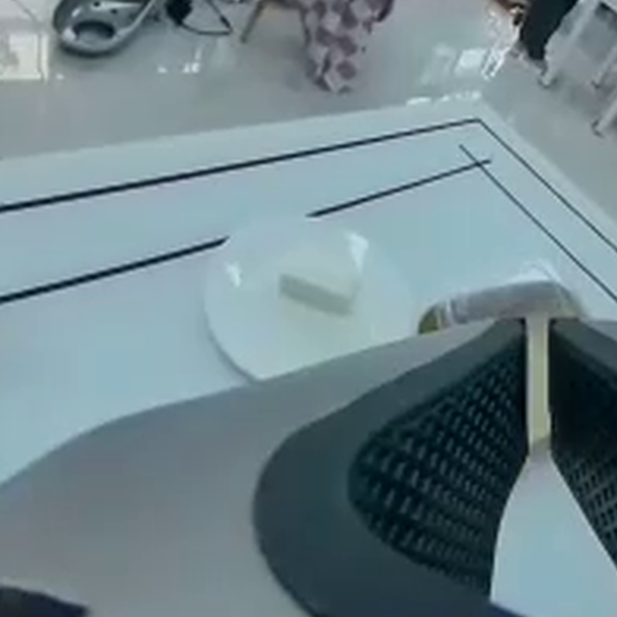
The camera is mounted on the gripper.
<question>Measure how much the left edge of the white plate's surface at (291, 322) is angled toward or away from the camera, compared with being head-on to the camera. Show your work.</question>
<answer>Normal (right, down, forward): x=0.21, y=-0.47, z=-0.86
Result: 12° toward.</answer>
